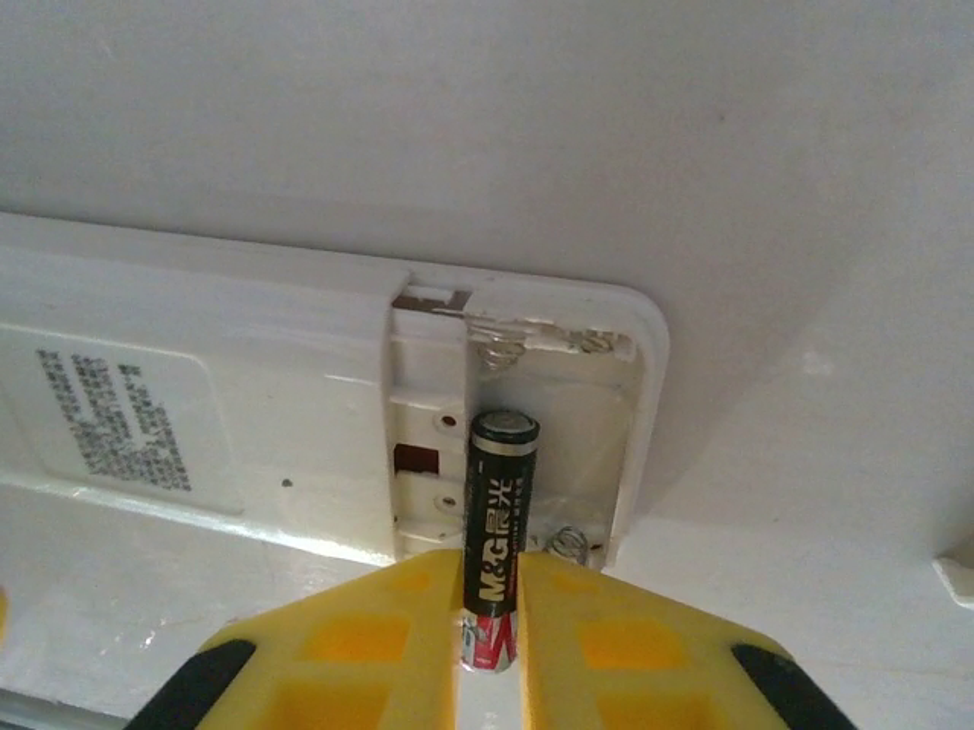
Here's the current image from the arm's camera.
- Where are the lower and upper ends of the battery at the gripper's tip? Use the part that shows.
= (485,671) and (506,410)
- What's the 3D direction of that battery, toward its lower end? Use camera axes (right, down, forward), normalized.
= [-0.06, 0.92, 0.38]
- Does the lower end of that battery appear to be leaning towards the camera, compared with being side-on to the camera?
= no
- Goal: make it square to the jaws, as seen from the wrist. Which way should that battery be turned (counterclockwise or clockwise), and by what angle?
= turn it 3 deg counterclockwise
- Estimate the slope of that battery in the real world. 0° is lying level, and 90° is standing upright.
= 8 deg
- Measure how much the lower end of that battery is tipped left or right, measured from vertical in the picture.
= 5 deg left
